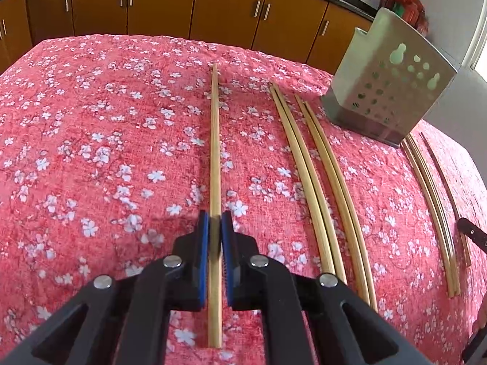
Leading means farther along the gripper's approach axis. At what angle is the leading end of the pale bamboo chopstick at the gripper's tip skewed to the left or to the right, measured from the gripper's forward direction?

0°.

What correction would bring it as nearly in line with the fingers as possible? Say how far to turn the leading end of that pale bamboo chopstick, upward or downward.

Turn it down by 36°.

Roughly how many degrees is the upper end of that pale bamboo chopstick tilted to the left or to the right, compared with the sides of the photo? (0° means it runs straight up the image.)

0°.

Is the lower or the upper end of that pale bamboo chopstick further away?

Upper.

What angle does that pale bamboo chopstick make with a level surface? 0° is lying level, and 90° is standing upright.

0°.

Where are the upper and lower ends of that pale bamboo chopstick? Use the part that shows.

(214, 62) and (214, 347)

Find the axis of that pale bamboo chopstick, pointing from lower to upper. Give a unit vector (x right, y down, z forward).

[-0.07, -0.83, 0.55]

